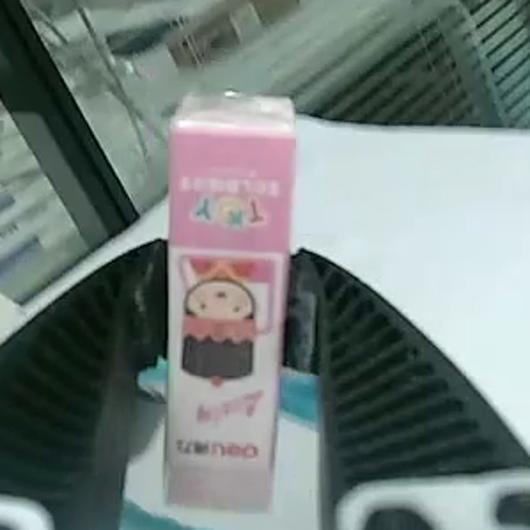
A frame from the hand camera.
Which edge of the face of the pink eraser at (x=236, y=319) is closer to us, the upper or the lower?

Upper

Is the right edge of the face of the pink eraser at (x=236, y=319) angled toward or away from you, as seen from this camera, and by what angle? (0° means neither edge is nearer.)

Toward by 7 degrees

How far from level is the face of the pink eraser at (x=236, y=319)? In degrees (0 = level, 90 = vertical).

83 degrees

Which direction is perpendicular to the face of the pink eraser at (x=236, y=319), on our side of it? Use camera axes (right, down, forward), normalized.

x=-0.07, y=0.44, z=-0.90

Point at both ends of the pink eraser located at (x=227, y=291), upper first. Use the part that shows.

(x=229, y=94) and (x=224, y=509)

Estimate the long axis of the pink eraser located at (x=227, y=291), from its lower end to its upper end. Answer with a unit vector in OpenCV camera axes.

x=0.03, y=-0.89, z=-0.45

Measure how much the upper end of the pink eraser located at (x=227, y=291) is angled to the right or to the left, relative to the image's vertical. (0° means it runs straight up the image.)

Right by 1 degree

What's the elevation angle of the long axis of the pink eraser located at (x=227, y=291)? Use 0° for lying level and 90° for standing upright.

65 degrees

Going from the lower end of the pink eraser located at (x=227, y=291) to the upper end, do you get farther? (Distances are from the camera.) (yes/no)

No

